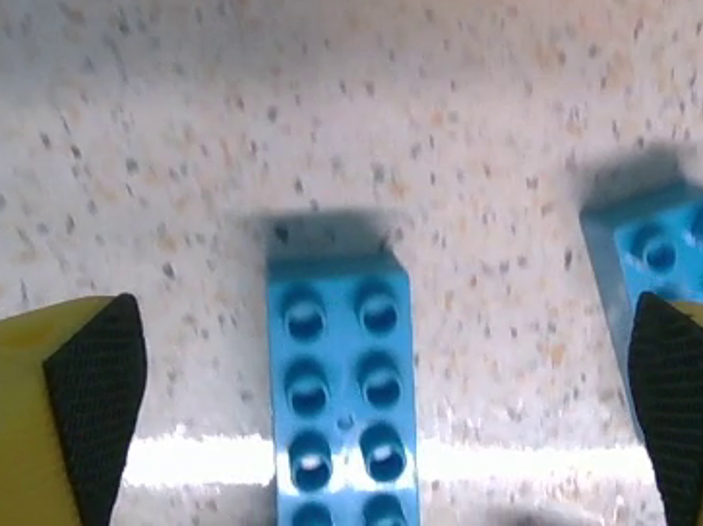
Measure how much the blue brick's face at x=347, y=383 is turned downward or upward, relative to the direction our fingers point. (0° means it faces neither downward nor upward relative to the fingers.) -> up by 29°
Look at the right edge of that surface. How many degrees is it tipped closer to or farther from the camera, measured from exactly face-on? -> farther by 6°
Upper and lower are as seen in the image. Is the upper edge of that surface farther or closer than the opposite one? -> closer
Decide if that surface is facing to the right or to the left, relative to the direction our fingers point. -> right
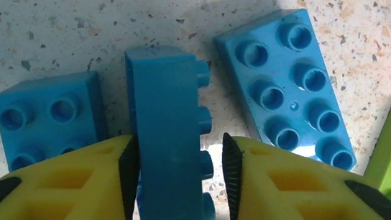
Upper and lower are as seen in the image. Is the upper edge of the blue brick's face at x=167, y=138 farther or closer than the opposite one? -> closer
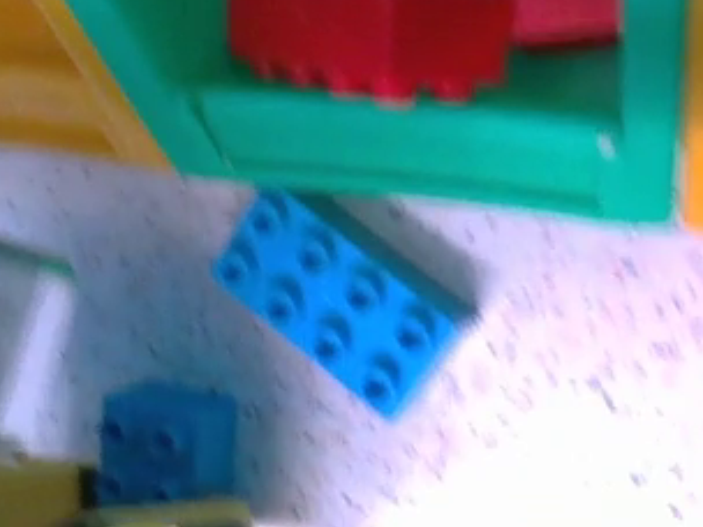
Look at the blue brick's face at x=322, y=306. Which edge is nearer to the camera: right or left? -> right
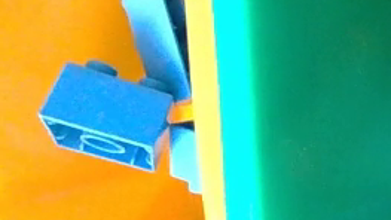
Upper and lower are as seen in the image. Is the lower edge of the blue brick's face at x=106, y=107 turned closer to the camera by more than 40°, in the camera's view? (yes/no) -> no
